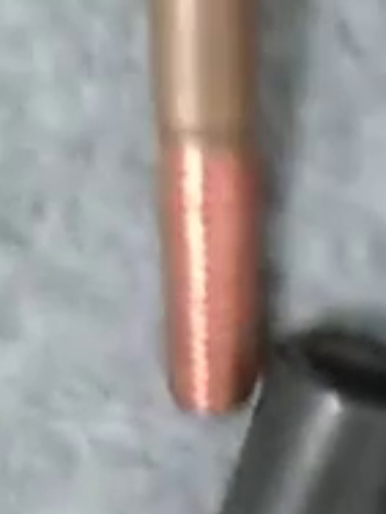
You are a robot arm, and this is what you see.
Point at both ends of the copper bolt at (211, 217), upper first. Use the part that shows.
(206, 0) and (216, 411)
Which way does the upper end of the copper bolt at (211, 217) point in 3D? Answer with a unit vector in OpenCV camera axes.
(-0.03, -0.93, -0.35)
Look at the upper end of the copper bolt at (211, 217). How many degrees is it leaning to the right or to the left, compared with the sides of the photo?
left by 1°
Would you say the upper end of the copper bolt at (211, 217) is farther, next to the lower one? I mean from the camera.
no
